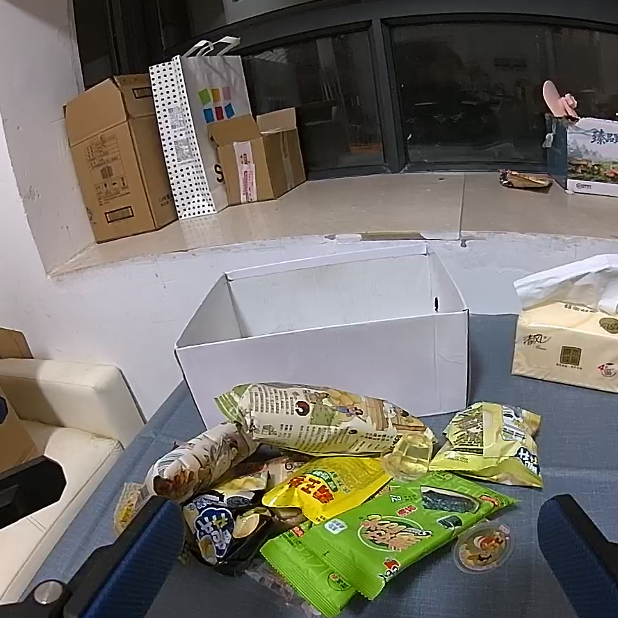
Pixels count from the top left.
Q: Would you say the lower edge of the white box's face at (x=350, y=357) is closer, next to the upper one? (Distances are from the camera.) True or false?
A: false
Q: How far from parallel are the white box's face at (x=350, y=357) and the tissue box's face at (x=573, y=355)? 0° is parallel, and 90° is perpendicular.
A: 29°
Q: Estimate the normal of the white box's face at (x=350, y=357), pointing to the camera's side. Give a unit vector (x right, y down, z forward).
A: [-0.06, 0.45, -0.89]
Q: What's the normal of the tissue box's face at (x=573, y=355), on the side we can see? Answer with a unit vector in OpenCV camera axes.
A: [-0.53, 0.45, -0.72]
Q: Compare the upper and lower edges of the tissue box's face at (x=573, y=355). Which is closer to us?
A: the upper edge
